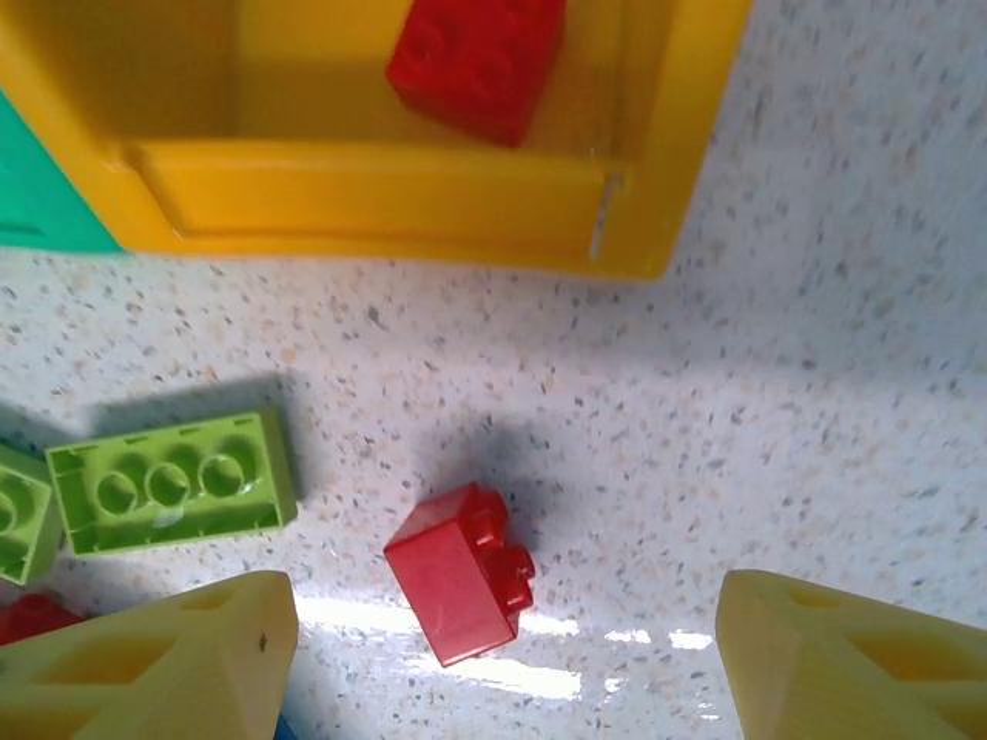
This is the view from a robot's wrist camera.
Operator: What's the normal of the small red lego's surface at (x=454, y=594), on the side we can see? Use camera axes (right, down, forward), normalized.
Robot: (-0.12, 0.07, -0.99)
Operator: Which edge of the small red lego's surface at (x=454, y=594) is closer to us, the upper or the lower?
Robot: upper
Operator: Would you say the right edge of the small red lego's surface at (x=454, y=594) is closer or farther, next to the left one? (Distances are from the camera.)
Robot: closer
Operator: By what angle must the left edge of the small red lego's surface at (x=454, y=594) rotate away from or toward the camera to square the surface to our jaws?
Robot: turn it 6 degrees toward the camera
